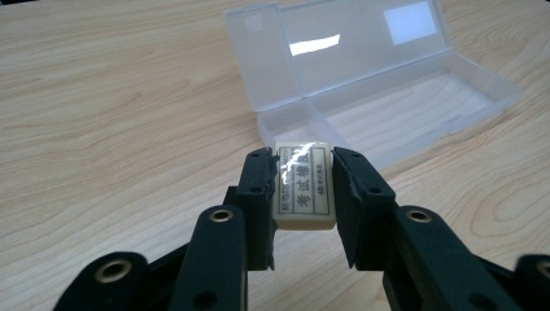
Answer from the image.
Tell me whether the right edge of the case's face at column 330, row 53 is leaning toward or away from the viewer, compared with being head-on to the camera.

Away.

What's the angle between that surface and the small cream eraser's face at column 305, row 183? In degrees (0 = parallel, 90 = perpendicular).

38 degrees.

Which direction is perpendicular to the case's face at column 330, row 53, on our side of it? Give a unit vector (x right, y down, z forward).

(0.36, -0.01, -0.93)

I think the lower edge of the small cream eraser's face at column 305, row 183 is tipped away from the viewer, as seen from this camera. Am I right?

No.

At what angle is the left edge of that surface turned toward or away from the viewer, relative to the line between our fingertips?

1 degree away.

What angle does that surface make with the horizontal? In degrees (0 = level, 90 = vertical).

7 degrees.

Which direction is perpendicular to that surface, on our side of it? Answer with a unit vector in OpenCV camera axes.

(-0.01, -0.54, -0.84)

